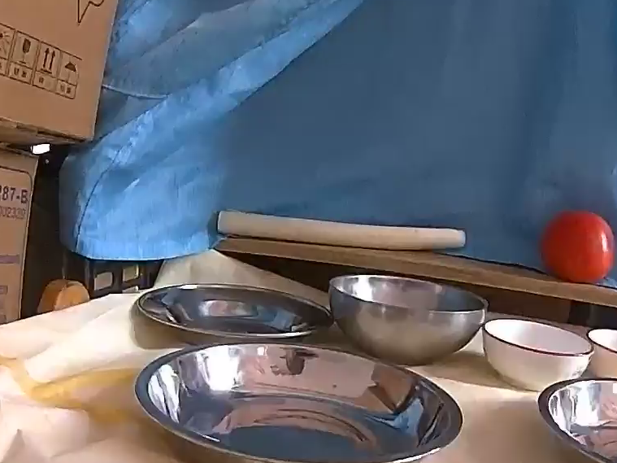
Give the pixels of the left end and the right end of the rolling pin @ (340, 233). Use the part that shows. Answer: (216, 225) and (464, 245)
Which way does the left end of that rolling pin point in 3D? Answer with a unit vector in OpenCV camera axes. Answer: [-1.00, -0.08, -0.03]
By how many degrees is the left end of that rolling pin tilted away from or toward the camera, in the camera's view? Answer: Toward the camera by 5 degrees
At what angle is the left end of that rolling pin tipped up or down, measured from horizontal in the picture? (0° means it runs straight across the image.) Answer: Up by 5 degrees
